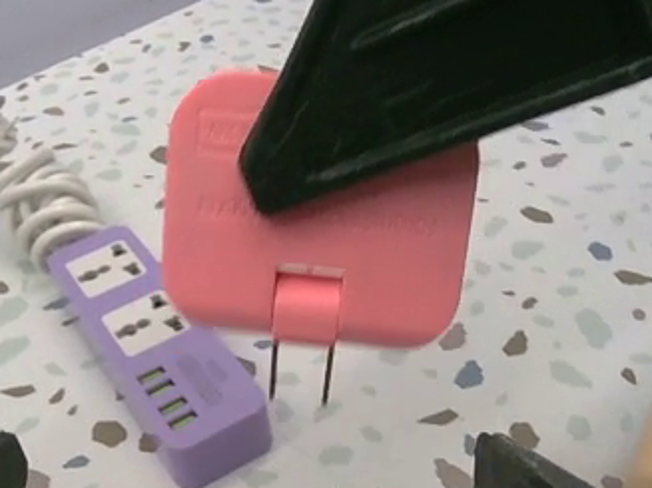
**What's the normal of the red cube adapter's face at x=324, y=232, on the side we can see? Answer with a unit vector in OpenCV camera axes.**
[-0.02, 0.15, -0.99]

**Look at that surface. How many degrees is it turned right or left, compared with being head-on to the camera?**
left by 1°

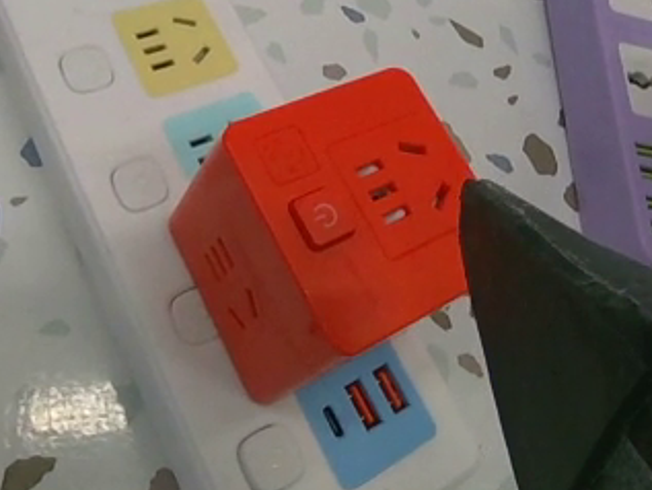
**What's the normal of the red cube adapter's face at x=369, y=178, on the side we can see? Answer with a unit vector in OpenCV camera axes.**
[0.36, -0.32, -0.88]

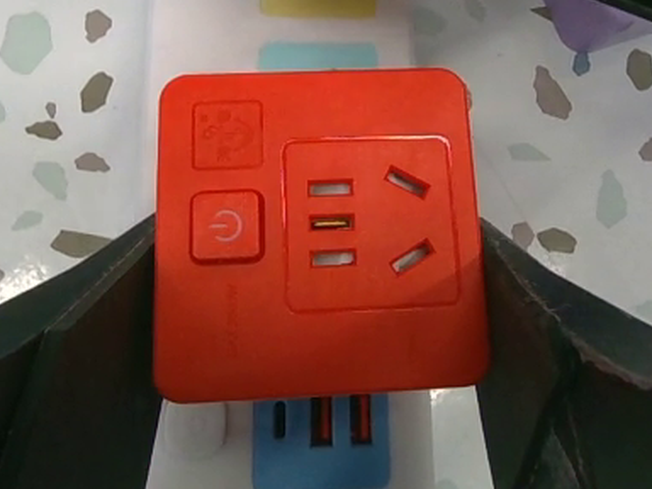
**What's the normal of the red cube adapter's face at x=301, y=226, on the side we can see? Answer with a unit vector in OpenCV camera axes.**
[0.01, -0.08, -1.00]

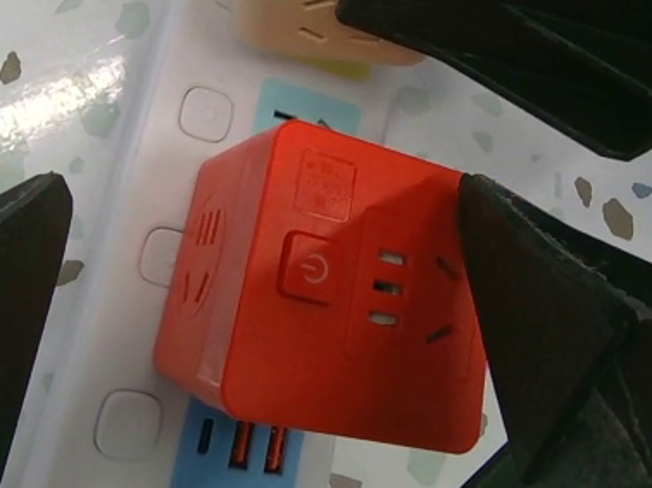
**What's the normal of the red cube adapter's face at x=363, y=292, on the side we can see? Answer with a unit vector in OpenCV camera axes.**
[0.38, 0.00, -0.93]

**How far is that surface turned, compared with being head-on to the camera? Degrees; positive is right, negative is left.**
25

